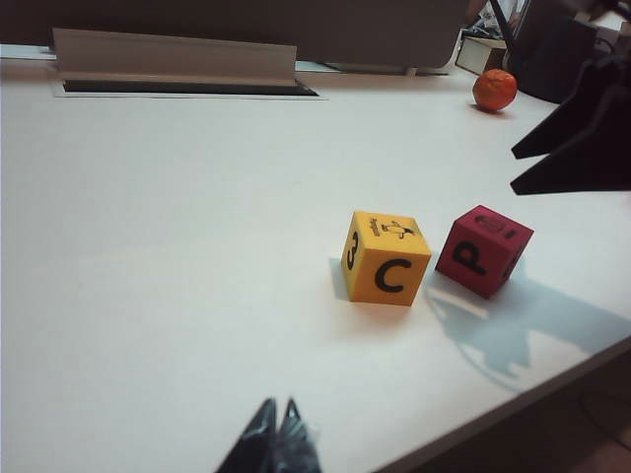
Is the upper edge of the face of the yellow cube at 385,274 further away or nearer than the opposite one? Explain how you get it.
Normal (right, down, forward): (0.04, 0.56, -0.83)
Result: Nearer
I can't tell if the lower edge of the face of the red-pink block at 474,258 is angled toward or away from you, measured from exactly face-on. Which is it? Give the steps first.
Normal (right, down, forward): (-0.66, 0.30, -0.69)
Result: Away
